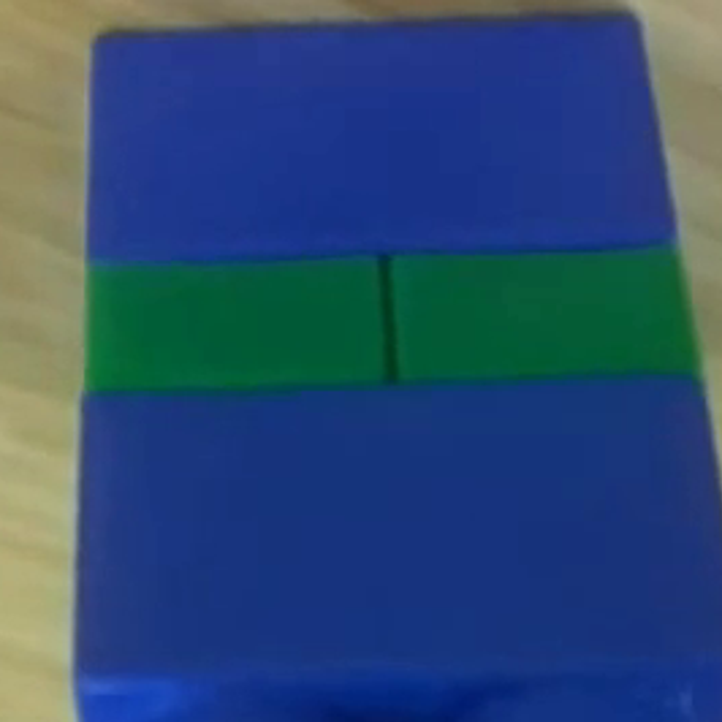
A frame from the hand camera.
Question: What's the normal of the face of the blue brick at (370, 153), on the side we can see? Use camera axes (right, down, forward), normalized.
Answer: [-0.01, -0.69, -0.73]

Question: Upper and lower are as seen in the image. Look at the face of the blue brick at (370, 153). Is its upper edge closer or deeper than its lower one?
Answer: deeper

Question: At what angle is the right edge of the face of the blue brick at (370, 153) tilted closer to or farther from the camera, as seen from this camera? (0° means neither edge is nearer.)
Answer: 0 degrees

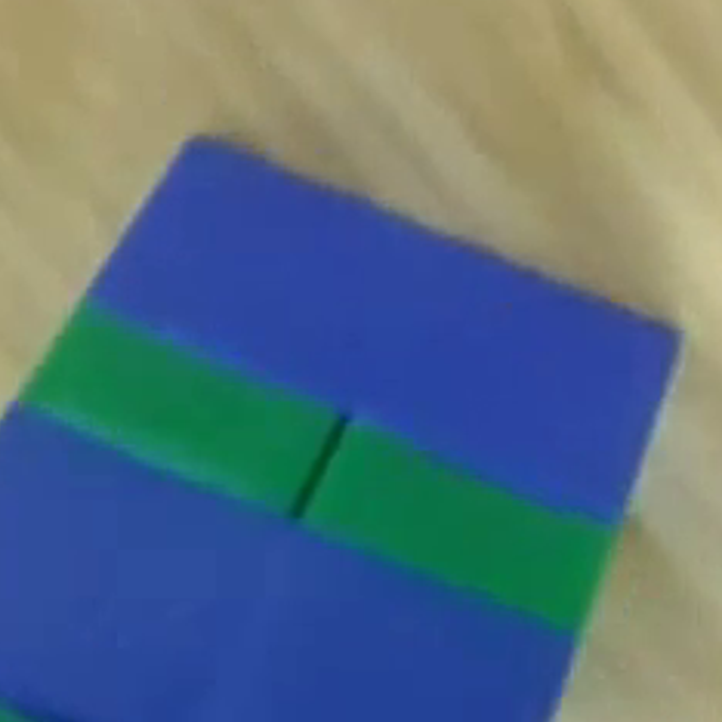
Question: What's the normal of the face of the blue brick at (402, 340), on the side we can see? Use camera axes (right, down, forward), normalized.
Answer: [0.25, -0.71, -0.66]

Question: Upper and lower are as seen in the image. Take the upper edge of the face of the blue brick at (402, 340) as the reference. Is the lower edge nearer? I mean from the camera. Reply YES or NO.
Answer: YES

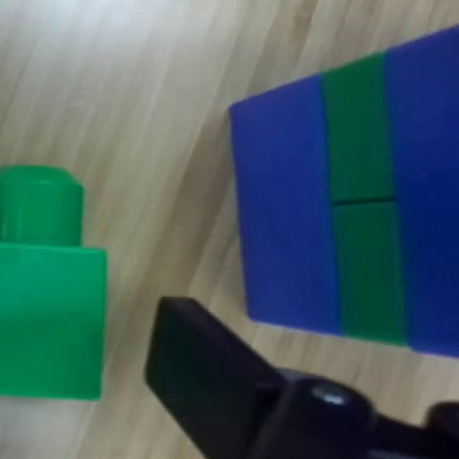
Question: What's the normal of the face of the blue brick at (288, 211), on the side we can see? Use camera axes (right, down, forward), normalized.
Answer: [-0.87, 0.06, -0.49]

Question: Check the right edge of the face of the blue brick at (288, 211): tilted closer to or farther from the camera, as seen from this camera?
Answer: closer

